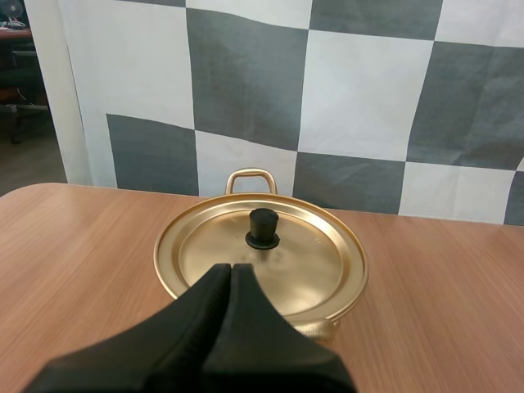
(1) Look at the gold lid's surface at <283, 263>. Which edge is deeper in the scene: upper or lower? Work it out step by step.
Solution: Normal (right, down, forward): (0.13, -0.87, -0.48)
Result: Upper
